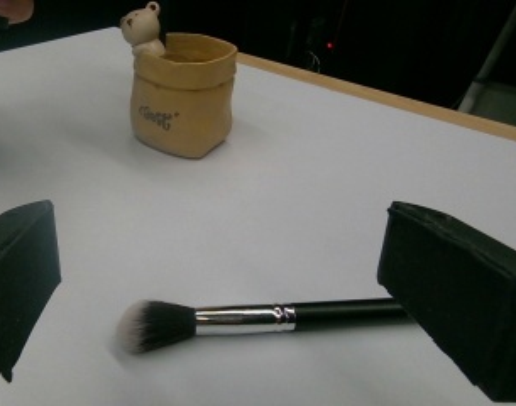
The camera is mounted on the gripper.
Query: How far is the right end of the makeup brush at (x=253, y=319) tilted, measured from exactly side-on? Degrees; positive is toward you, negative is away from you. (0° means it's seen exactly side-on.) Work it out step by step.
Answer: Ends: right (x=405, y=308); left (x=117, y=328)
Axis, left to right (right, down, forward): x=0.96, y=-0.04, z=0.28
Result: -16
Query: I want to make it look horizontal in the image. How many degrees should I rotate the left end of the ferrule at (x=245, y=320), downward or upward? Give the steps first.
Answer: Ends: left (x=196, y=322); right (x=296, y=316)
Result: turn it 3° up
